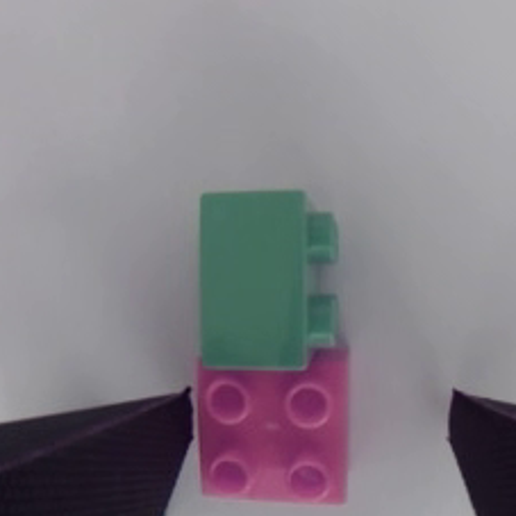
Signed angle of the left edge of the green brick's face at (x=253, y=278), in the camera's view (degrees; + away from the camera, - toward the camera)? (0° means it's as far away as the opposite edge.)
11
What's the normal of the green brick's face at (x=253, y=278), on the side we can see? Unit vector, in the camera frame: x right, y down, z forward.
[-0.18, -0.02, -0.98]
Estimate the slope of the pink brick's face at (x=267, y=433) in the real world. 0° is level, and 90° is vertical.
4 deg
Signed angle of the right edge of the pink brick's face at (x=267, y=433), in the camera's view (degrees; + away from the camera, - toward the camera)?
-8
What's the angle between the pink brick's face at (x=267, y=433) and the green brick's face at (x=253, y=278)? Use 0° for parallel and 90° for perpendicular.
3 deg
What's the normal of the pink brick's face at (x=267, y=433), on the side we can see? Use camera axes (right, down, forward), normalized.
[-0.16, 0.03, -0.99]
